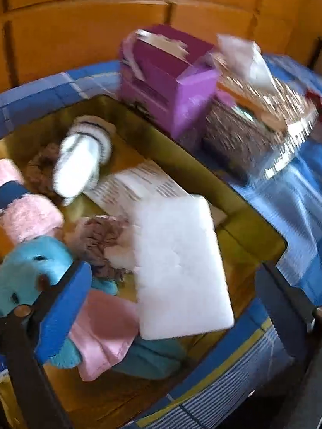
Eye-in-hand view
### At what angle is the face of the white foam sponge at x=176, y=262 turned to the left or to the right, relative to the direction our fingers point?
5 degrees left

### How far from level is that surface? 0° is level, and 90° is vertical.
17 degrees

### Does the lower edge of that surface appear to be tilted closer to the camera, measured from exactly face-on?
yes

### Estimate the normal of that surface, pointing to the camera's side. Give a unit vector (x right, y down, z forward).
[-0.09, -0.37, -0.92]

